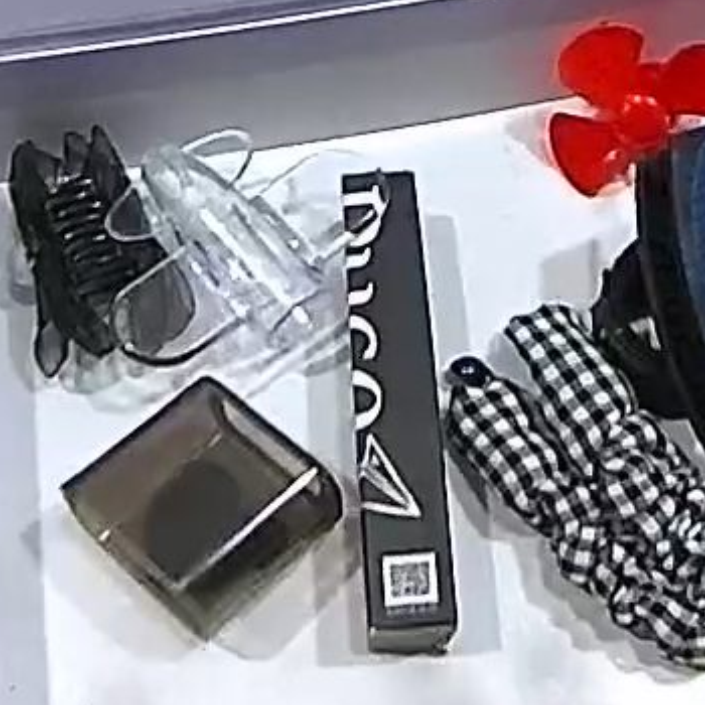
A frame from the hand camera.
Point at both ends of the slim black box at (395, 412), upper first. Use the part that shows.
(376, 169) and (412, 652)
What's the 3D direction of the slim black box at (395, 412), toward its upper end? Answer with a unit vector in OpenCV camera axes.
[-0.05, -0.91, 0.41]
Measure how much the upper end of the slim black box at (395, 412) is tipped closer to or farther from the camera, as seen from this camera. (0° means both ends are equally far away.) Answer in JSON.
{"direction": "farther", "degrees": 22}
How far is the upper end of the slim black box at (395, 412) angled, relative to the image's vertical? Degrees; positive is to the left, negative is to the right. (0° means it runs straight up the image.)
4
